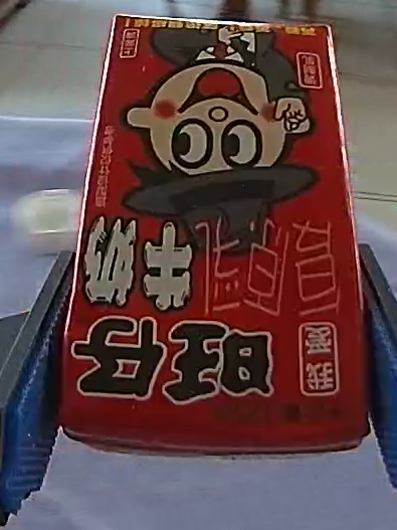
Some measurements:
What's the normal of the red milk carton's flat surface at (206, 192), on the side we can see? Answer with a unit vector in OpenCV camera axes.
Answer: x=0.05, y=-0.35, z=-0.94
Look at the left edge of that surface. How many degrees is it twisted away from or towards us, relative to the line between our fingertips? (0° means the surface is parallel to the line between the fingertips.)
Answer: towards by 3 deg
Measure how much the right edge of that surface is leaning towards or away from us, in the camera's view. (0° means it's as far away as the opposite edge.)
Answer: away by 4 deg
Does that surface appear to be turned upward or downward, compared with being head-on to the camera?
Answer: up
